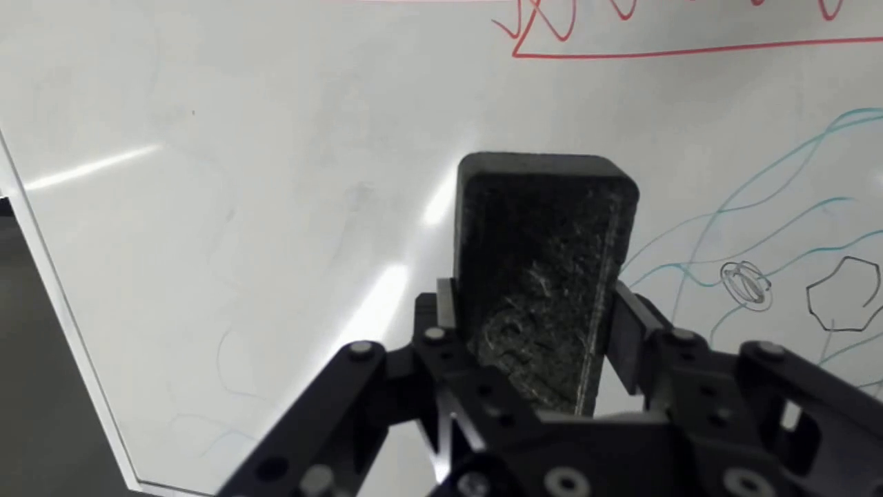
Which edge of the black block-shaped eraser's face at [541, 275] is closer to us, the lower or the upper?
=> upper
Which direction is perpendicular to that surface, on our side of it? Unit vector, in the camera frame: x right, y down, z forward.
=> x=-0.02, y=0.35, z=-0.94
